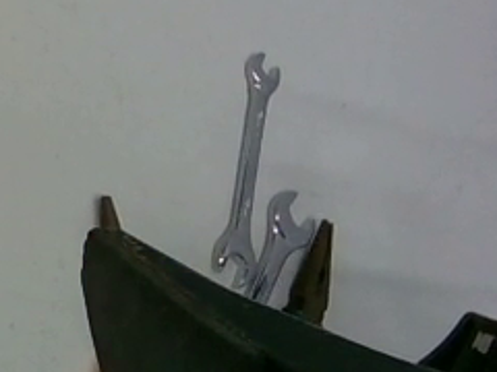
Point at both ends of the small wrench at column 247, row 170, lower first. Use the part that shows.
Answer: column 228, row 286 and column 265, row 53
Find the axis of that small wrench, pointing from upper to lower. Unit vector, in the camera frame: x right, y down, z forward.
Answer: (-0.14, 0.92, -0.37)
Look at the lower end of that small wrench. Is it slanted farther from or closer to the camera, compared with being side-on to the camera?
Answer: Closer
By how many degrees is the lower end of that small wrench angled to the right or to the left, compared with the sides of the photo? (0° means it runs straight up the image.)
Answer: 9 degrees left
